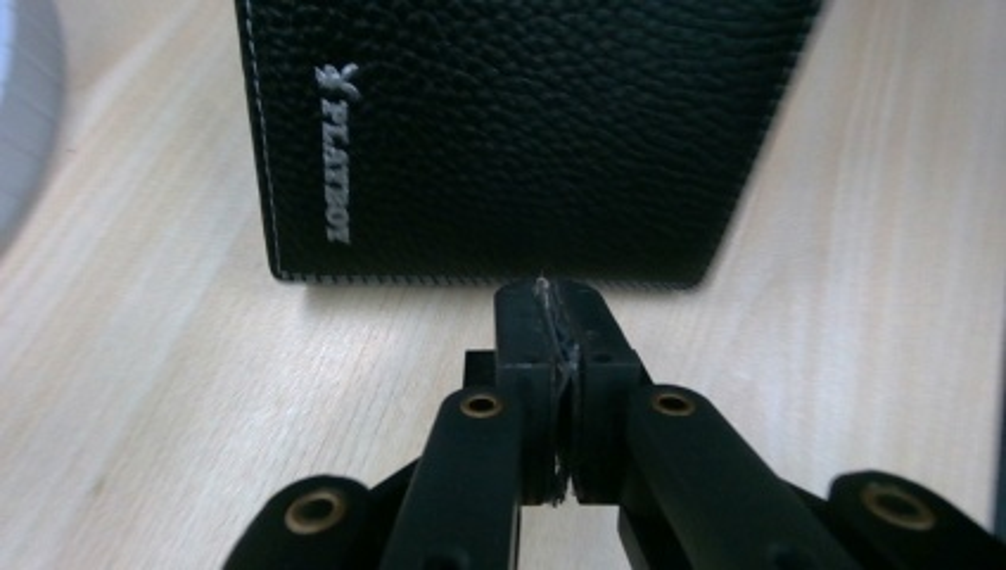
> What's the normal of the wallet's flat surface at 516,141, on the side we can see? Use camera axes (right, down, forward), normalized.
[0.10, 0.52, -0.85]
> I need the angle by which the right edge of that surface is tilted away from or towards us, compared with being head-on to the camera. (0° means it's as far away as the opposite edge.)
7 deg away
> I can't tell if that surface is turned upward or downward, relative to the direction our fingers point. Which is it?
down
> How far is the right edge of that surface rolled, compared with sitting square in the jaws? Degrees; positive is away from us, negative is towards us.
6
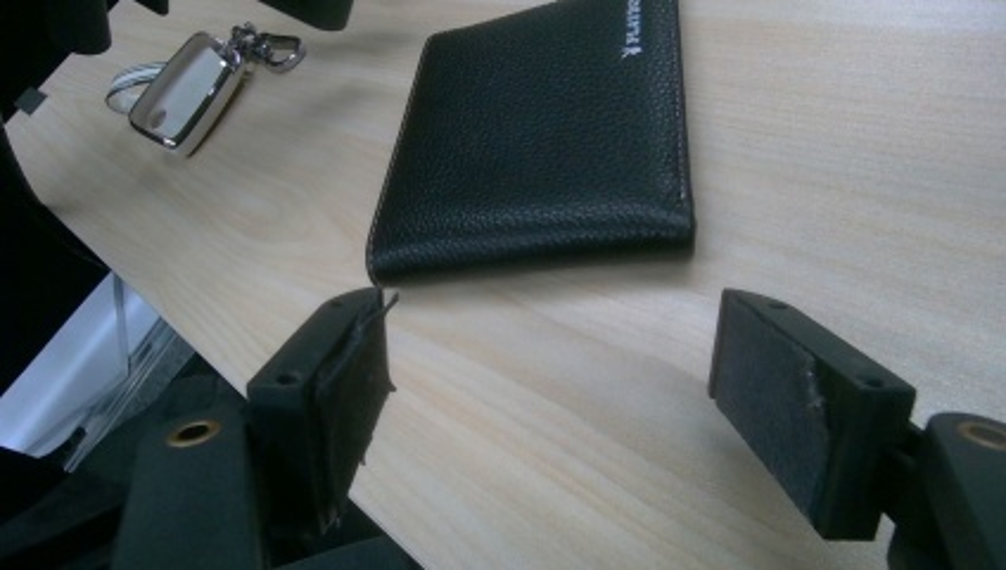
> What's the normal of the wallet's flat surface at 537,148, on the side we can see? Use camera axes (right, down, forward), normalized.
[-0.36, -0.45, -0.81]
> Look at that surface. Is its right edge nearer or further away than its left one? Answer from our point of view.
nearer
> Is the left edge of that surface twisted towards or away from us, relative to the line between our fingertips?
away
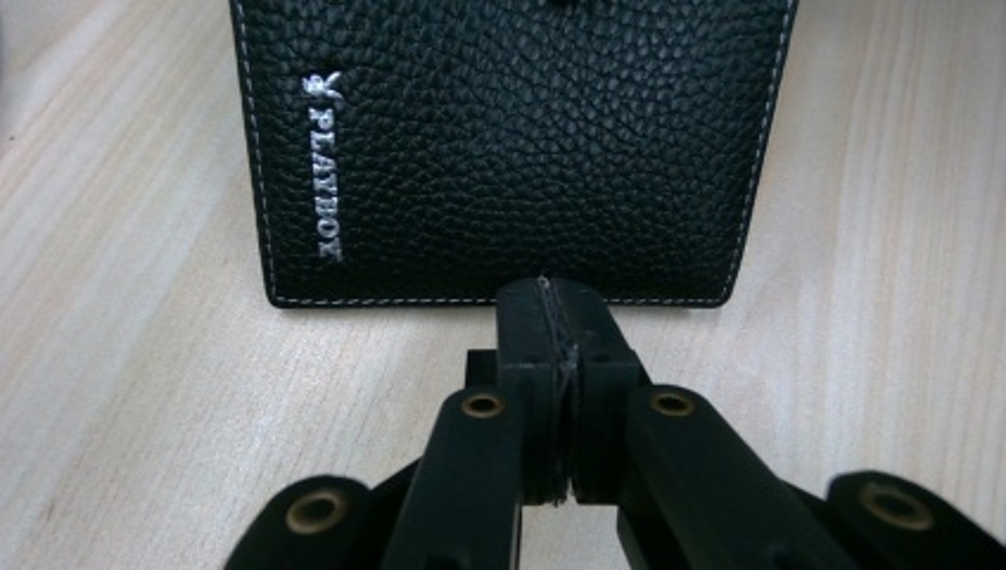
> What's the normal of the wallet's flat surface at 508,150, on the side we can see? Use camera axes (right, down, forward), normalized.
[0.09, 0.33, -0.94]
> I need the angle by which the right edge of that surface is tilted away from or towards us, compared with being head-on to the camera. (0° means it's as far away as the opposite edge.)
6 deg away
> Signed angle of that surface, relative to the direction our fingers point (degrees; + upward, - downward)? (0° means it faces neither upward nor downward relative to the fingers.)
-2
